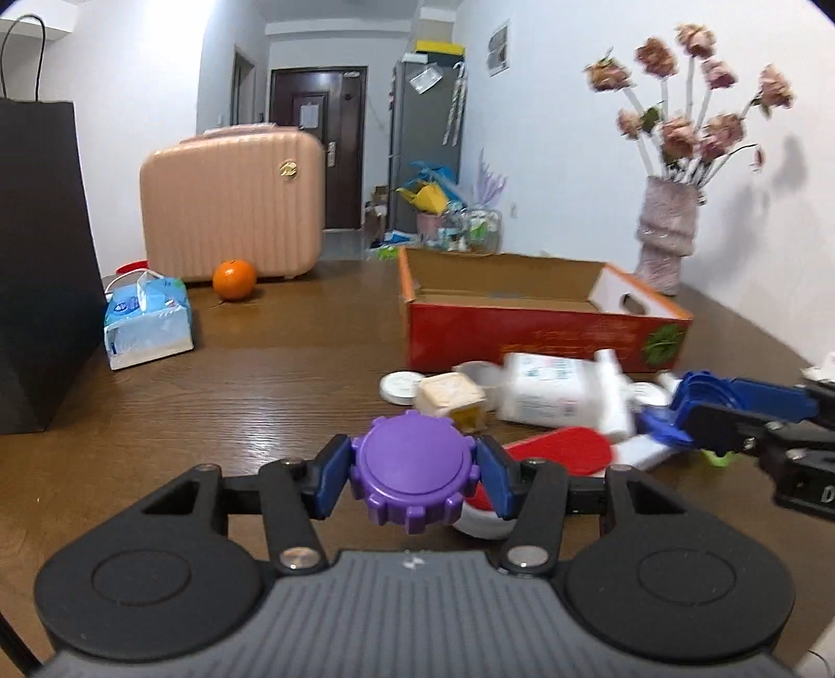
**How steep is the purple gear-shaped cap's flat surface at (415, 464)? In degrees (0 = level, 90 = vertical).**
19°

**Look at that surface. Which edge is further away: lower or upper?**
the upper edge

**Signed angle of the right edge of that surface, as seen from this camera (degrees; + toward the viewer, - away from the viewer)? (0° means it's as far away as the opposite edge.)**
-1

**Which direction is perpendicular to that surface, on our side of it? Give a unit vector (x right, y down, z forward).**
(0.02, -0.72, -0.70)

